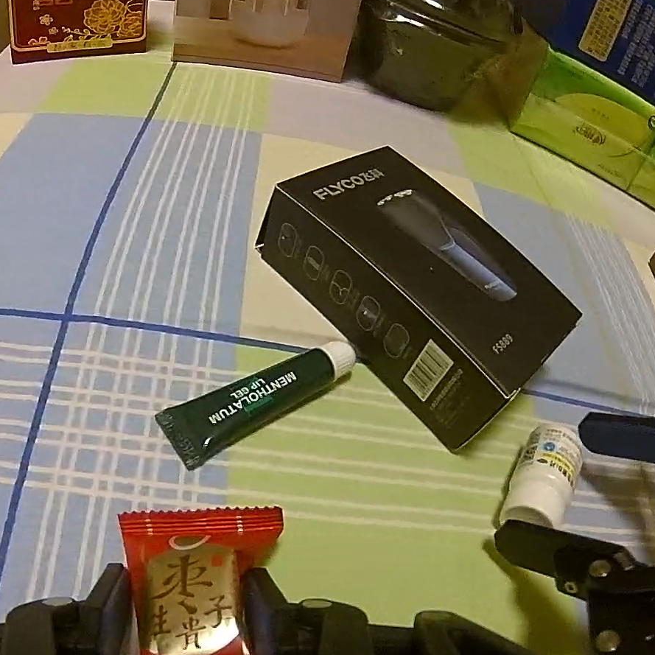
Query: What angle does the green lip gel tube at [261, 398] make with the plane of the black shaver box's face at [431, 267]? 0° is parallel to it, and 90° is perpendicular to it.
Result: 2 degrees
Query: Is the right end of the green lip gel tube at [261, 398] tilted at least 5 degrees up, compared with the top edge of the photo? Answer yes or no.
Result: yes
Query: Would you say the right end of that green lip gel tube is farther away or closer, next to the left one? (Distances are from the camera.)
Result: farther away
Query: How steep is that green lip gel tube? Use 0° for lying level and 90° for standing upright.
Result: 4 degrees
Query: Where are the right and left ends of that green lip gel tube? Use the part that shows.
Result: [354, 350] and [169, 446]
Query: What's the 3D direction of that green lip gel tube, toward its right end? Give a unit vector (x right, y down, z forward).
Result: x=0.77, y=-0.37, z=0.52
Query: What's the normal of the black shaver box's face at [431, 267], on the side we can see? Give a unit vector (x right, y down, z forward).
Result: x=0.25, y=-0.62, z=-0.75
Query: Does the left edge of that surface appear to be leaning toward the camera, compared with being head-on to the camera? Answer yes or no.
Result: yes
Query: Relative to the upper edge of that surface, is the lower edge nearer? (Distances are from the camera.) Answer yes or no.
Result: yes
